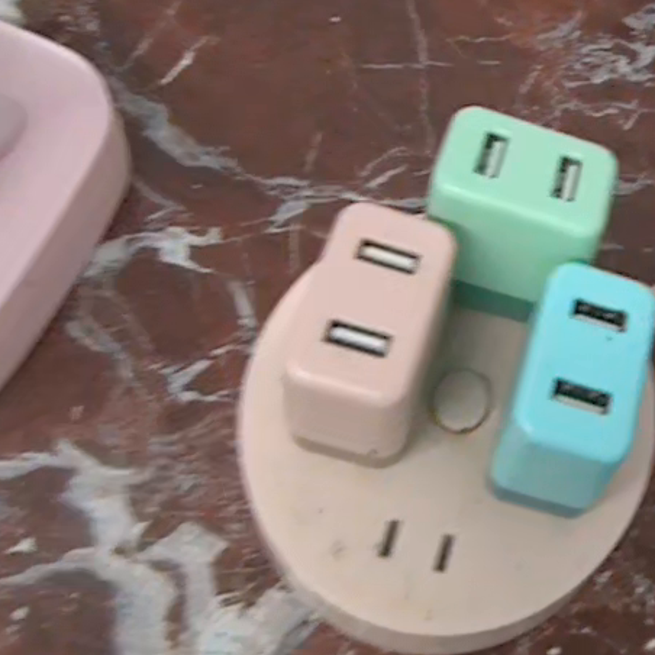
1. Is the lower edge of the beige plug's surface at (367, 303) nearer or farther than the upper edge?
Nearer
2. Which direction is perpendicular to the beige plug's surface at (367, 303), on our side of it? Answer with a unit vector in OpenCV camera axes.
x=-0.07, y=-0.38, z=-0.92
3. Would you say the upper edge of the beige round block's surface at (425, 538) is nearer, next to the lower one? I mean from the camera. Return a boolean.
False
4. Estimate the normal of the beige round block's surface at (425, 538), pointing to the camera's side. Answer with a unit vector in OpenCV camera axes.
x=-0.06, y=-0.36, z=-0.93
